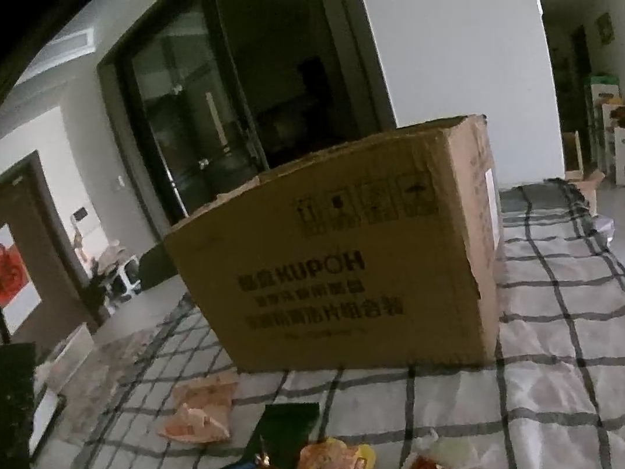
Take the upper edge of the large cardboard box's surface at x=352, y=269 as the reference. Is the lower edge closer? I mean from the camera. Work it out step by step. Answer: Normal (right, down, forward): (-0.46, 0.43, -0.78)
Result: no
